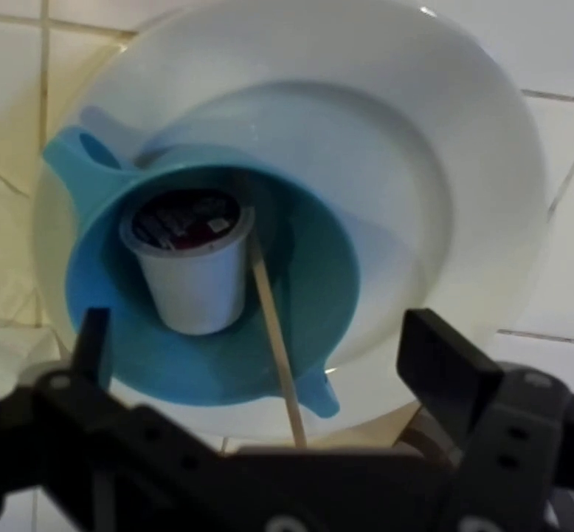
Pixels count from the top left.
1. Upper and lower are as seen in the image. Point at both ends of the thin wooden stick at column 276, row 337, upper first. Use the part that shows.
column 251, row 233 and column 302, row 449
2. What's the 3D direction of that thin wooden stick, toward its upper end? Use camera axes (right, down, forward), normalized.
[-0.23, -0.96, 0.15]
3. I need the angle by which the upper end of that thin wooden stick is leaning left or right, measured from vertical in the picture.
Left by 13 degrees
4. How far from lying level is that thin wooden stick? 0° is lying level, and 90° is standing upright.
39 degrees
